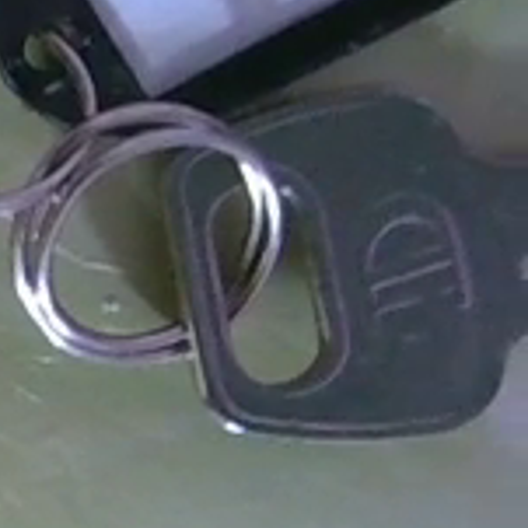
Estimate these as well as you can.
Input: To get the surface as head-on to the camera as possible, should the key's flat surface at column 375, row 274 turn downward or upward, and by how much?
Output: turn it 21° up
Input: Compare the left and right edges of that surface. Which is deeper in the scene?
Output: right
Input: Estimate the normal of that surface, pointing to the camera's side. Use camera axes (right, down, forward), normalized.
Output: x=0.29, y=0.33, z=-0.90
